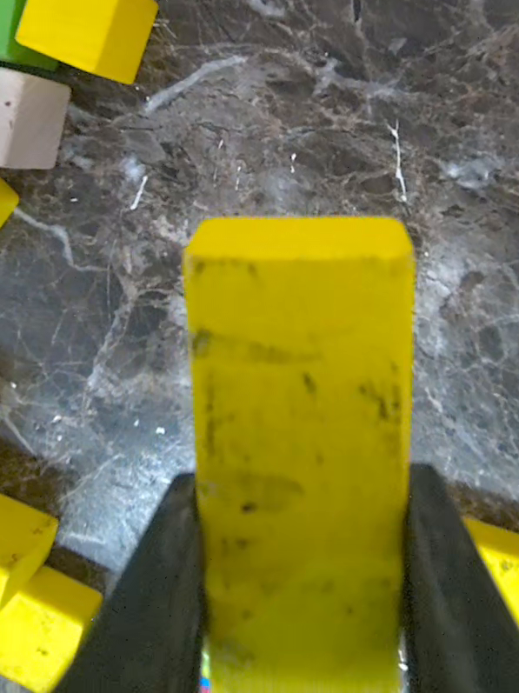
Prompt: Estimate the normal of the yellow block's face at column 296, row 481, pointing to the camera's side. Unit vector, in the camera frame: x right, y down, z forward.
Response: x=-0.08, y=0.45, z=-0.89

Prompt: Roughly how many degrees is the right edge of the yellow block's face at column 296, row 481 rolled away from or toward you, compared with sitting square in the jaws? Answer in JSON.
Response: {"direction": "none", "degrees": 0}

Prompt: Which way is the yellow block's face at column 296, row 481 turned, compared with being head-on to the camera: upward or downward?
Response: Down

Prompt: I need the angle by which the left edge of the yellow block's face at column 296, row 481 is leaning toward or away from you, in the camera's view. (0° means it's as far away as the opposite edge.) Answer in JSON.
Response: {"direction": "away", "degrees": 1}

